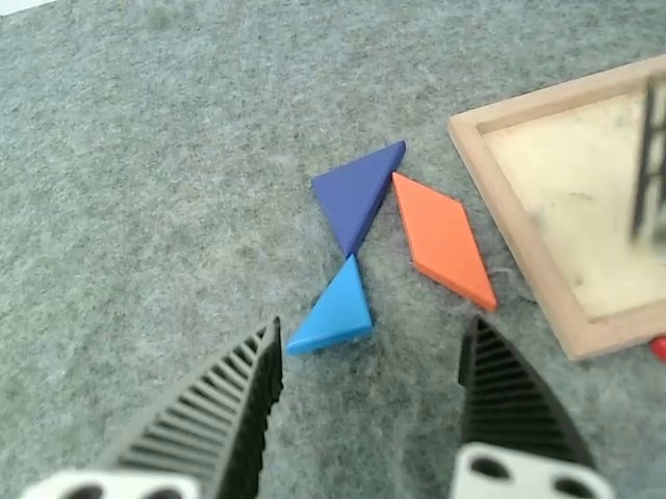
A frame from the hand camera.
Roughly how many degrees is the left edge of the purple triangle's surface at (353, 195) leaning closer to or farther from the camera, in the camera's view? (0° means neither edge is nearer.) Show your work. Normal (right, down, forward): (-0.18, -0.49, -0.85)
Result: 10° farther
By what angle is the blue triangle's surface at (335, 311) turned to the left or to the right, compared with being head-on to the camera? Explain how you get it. Normal (right, down, forward): (-0.23, -0.53, -0.82)
Result: 14° left
